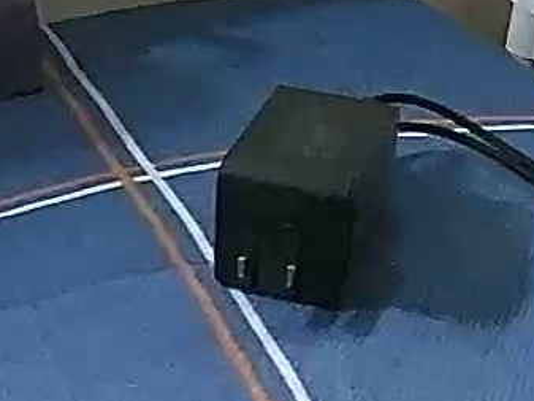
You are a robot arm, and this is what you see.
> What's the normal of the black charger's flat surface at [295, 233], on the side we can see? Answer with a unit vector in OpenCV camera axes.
x=-0.23, y=0.45, z=-0.86
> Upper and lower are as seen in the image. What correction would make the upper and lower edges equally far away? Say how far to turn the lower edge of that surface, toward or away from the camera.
Turn it 30° toward the camera.
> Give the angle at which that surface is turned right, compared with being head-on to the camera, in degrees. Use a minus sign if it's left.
-14
